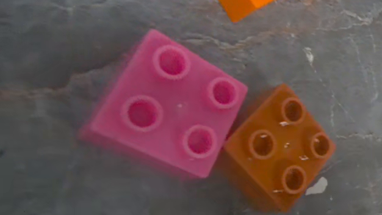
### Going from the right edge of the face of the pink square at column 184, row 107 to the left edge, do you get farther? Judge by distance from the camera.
No.

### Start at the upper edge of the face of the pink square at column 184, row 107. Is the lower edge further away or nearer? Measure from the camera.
Nearer.

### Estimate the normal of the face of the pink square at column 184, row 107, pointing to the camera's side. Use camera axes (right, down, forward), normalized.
[0.35, -0.15, -0.93]

